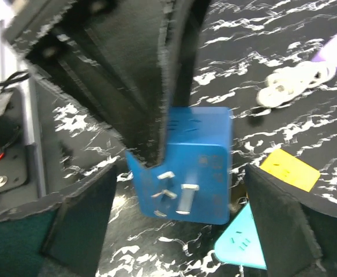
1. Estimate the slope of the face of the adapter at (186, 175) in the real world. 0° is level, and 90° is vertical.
56 degrees
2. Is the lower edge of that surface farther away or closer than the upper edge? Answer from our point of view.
Farther away
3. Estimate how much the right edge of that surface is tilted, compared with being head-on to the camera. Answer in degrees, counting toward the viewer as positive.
15
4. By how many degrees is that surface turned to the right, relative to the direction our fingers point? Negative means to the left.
-13
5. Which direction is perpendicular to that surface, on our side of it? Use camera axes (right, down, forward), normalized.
x=-0.27, y=0.49, z=-0.83
